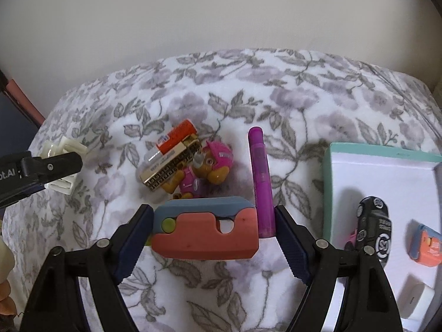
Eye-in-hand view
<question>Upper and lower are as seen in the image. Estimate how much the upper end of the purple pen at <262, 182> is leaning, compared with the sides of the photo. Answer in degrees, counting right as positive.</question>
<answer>-7</answer>
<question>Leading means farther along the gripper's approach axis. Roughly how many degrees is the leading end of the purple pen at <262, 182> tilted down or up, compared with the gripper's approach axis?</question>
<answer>Up by 46 degrees</answer>
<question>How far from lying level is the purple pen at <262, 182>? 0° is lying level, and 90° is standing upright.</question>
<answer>2 degrees</answer>
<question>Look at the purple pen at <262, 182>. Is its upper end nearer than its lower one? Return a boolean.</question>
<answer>False</answer>
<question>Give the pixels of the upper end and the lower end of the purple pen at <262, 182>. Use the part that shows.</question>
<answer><253, 127> and <267, 237></answer>
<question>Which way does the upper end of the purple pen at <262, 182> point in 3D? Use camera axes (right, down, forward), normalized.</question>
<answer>x=-0.03, y=-0.90, z=0.44</answer>
